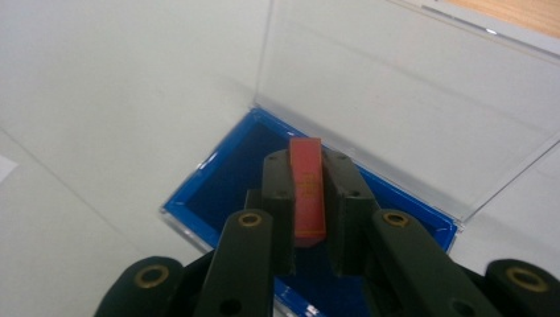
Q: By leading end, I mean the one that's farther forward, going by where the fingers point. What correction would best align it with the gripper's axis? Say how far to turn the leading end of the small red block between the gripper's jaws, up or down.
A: turn it 46 degrees down
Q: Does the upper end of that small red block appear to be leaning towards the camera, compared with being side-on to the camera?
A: no
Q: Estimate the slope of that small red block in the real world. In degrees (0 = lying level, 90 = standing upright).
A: 1 degree
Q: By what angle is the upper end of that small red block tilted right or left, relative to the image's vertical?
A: 4 degrees left
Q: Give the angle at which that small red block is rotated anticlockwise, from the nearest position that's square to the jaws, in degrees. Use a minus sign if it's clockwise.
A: 2
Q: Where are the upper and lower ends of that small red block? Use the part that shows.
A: column 305, row 137 and column 312, row 246
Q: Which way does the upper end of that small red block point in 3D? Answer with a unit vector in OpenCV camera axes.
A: (-0.02, -0.90, 0.43)
